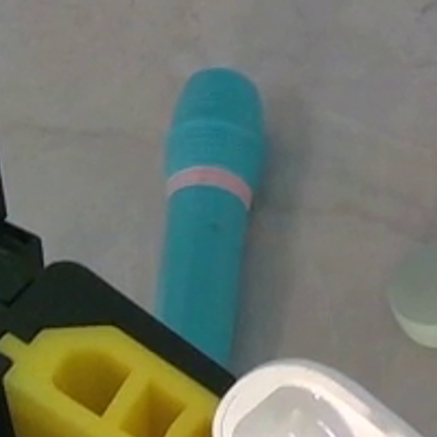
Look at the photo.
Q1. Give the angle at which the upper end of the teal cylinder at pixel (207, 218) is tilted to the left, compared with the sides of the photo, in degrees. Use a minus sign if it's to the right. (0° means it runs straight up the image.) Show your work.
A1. Ends: upper (223, 68); lower (193, 363)
Result: -6

